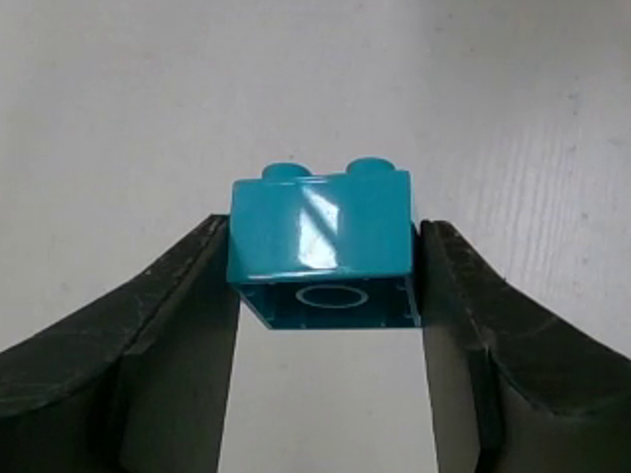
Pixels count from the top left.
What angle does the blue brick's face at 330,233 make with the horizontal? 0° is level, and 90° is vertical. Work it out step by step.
Normal (right, down, forward): x=-0.22, y=-0.21, z=-0.95
Up: x=-0.40, y=-0.19, z=-0.90
Result: 11 deg

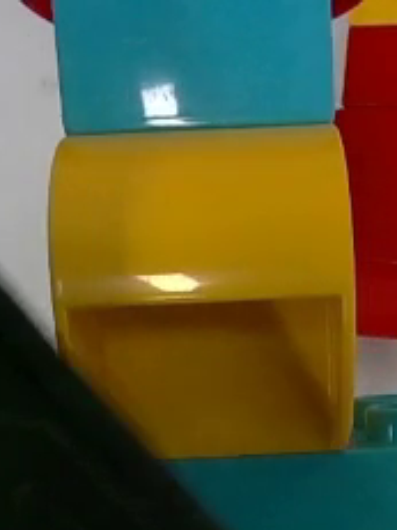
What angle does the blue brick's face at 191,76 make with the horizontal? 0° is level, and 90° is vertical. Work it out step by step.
Normal (right, down, forward): x=-0.04, y=-0.11, z=-0.99
Up: x=-0.36, y=-0.33, z=-0.87
Result: 24 deg

